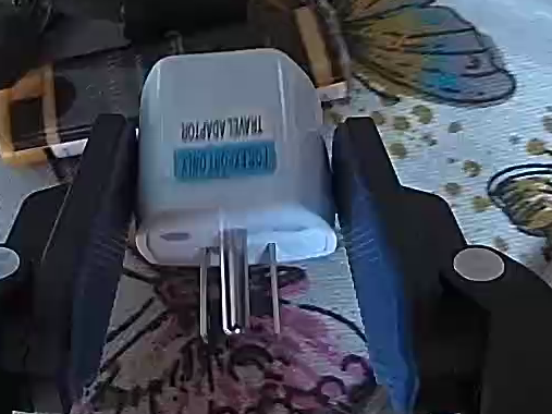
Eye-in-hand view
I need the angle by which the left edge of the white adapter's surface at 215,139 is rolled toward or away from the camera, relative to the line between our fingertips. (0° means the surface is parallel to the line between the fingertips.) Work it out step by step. Normal (right, down, forward): x=0.00, y=-0.26, z=-0.96
Line between the fingertips: x=1.00, y=-0.01, z=0.07
Result: away by 4 degrees
